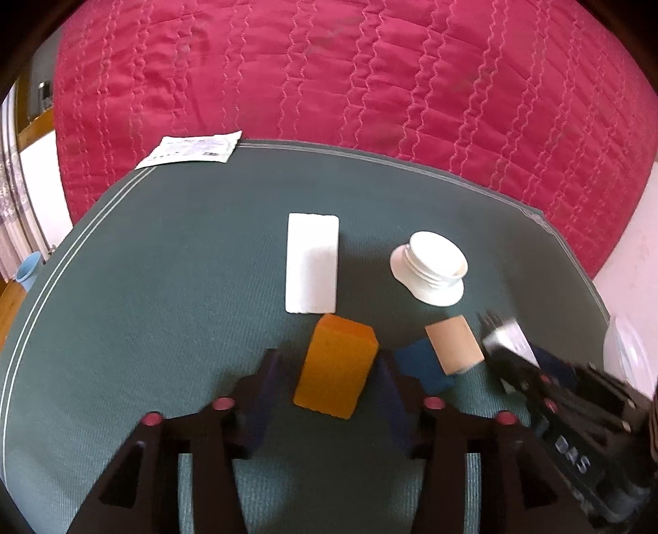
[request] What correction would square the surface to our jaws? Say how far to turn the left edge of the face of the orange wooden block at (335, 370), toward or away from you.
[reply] turn it 9° toward me
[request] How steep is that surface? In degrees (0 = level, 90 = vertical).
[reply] 47°
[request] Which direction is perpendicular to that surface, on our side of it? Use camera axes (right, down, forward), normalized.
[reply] [-0.15, -0.02, -0.99]
